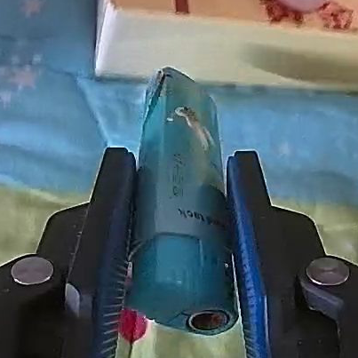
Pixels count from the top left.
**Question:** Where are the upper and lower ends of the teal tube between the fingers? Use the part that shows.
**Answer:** 178,68 and 183,336

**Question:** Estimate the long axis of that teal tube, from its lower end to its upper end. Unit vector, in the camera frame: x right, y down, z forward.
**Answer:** (-0.01, -0.76, 0.65)

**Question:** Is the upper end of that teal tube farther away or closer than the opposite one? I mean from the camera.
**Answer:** Farther away

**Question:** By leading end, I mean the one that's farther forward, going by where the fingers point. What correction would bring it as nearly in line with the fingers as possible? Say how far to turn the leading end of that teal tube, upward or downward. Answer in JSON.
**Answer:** {"turn": "down", "degrees": 18}

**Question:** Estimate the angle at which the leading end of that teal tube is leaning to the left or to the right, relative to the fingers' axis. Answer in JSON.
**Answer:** {"direction": "left", "degrees": 1}

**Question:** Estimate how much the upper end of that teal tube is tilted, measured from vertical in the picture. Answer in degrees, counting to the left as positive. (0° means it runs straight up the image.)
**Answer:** 1

